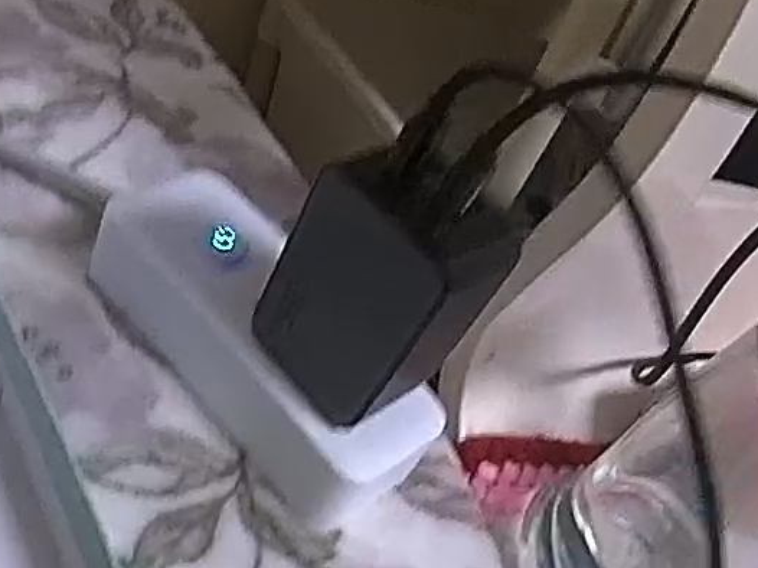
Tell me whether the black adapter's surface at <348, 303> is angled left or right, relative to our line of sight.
Left.
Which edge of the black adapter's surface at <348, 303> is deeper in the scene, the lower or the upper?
Lower.
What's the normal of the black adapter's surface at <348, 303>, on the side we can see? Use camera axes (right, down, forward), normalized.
[-0.59, 0.34, -0.73]
